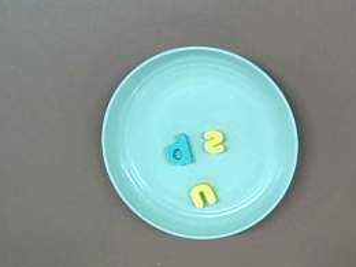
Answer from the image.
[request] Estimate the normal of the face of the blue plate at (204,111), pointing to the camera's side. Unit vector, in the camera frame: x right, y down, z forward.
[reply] [-0.19, 0.17, -0.97]
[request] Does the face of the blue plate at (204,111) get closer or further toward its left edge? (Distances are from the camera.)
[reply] Further.
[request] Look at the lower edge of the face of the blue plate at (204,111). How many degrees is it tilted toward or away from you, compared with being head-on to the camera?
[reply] Away by 7 deg.
